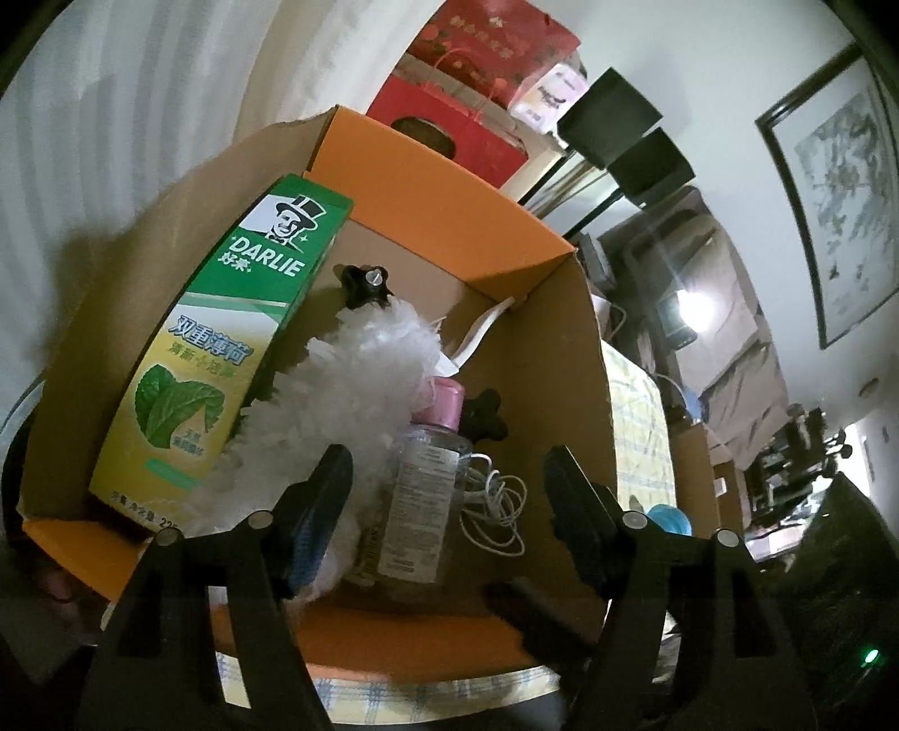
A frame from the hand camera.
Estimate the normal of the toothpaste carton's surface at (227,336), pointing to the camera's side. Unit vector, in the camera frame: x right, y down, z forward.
[0.52, -0.42, -0.74]
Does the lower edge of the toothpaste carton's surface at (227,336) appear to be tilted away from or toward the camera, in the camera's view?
Toward
